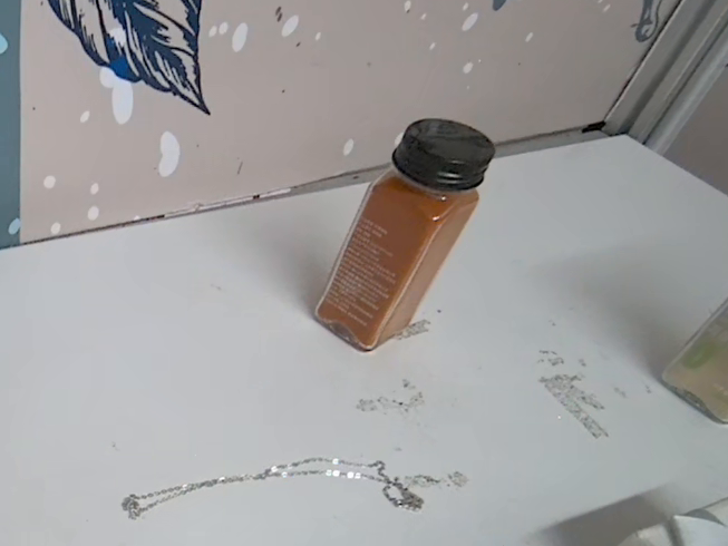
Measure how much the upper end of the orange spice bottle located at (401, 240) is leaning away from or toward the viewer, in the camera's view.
toward the viewer by 24°
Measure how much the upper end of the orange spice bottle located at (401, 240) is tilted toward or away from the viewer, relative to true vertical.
away from the viewer by 3°
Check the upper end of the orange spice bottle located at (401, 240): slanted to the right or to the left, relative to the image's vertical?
to the right
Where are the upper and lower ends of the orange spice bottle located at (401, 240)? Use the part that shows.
(460, 122) and (349, 344)
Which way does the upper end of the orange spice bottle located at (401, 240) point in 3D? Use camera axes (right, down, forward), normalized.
[0.35, -0.82, -0.44]
